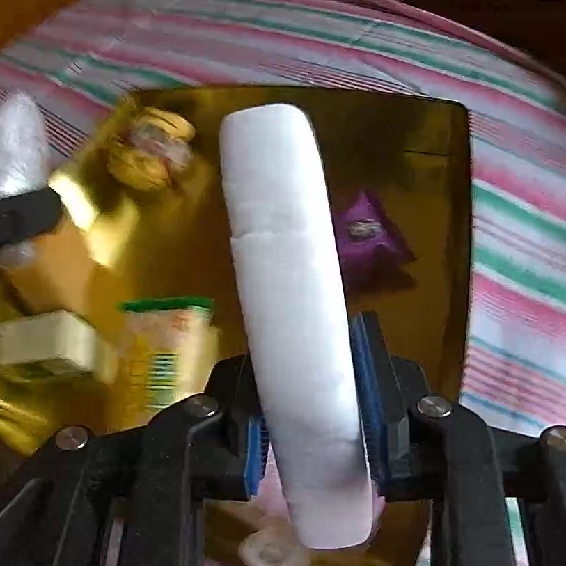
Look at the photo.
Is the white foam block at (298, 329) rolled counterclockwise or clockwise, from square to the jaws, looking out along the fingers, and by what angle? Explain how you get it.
Ends: upper (263, 105); lower (339, 548)
Axis, lower to upper (right, down, forward): [-0.16, -0.98, -0.13]
Fingers: [0.07, -0.42, 0.91]
Result: counterclockwise by 9 deg
